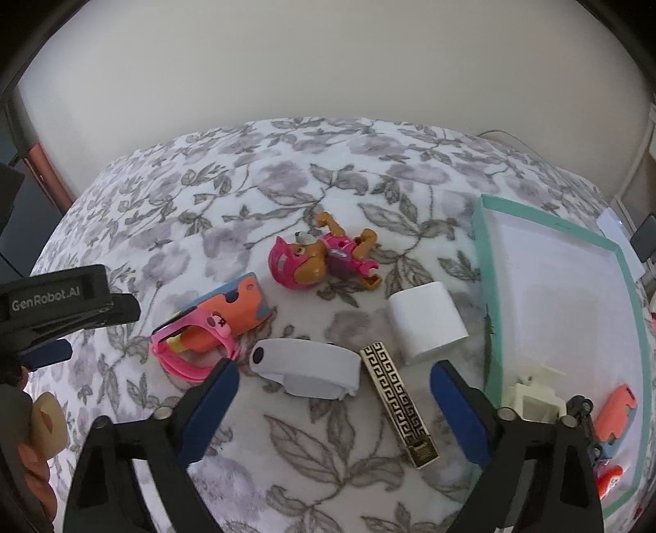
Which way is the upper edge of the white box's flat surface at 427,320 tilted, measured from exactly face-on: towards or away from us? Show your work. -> Normal (right, down, forward): [-0.15, -0.57, -0.81]
Result: away from us
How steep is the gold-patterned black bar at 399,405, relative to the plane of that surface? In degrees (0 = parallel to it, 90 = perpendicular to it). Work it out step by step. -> Ends: upper 369,345; lower 429,463
Axis, lower to upper (right, down, forward): [-0.38, -0.73, 0.56]
Other normal: [-0.15, -0.57, -0.81]
Result: 1°
